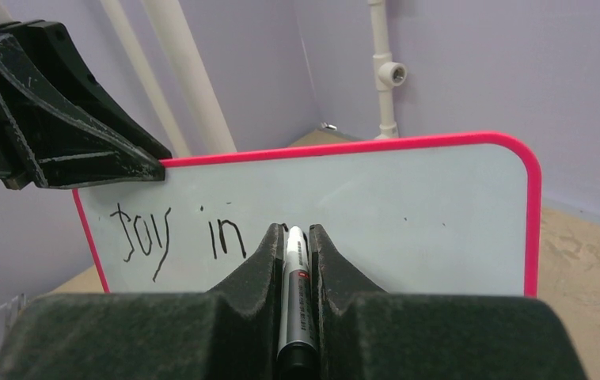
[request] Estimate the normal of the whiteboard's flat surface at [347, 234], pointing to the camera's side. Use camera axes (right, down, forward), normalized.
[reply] [-0.36, 0.23, -0.90]
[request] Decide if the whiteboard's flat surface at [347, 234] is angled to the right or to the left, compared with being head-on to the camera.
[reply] left
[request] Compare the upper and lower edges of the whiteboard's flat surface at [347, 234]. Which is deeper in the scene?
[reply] lower
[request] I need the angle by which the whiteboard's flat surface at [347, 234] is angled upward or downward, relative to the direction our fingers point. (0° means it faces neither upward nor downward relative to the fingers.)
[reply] 31° up
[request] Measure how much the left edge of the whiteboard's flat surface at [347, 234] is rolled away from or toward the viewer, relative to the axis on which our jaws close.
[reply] 21° away
